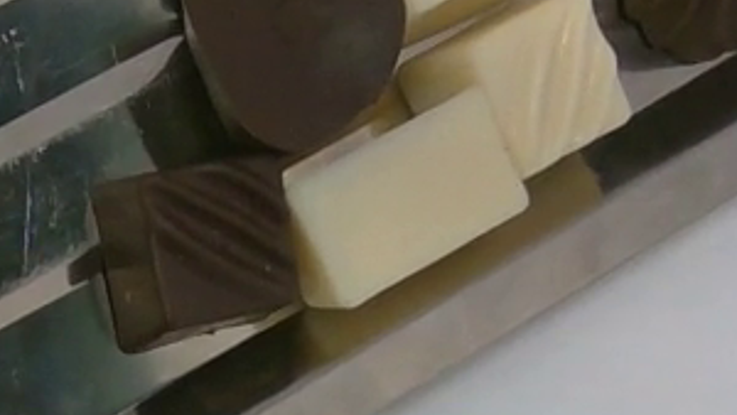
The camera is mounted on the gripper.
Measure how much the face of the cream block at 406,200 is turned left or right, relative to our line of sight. 32 degrees right.
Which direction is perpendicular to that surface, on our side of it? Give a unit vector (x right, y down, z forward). x=0.50, y=-0.18, z=-0.85
